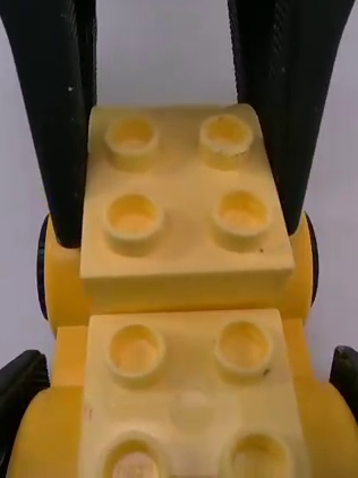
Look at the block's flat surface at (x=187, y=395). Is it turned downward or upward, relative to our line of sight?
upward
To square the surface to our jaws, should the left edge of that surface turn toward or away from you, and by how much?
turn it 2° away from me
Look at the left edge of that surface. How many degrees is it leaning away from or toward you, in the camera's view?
2° toward me
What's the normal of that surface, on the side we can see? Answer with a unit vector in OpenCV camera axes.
[0.01, -0.53, -0.85]
